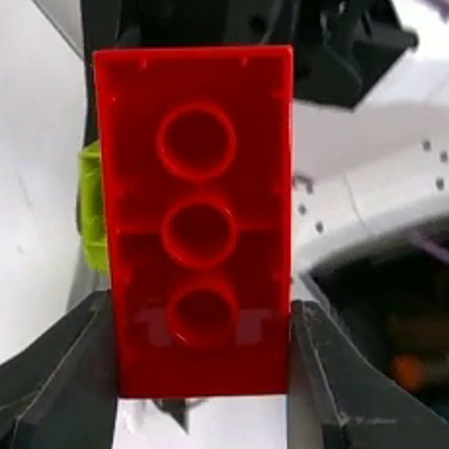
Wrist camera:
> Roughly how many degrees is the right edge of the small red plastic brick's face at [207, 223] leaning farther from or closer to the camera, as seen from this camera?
4 degrees farther
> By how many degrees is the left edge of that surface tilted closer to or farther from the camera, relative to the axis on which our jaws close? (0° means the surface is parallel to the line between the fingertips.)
5 degrees closer
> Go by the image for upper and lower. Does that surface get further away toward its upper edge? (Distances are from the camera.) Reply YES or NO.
NO
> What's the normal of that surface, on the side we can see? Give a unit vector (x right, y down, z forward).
x=0.09, y=0.36, z=-0.93
